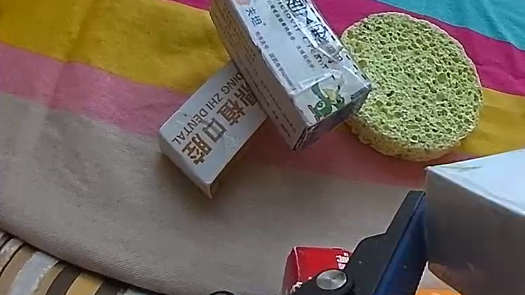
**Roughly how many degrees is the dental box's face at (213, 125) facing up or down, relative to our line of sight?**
up by 25°

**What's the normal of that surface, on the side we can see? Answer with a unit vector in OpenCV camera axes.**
[0.09, -0.37, -0.92]

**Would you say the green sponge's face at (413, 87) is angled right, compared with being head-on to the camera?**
yes

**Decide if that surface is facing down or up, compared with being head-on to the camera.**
up

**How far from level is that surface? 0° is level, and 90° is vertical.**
0°

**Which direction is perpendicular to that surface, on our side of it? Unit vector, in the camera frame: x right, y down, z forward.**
[0.08, -0.40, -0.91]

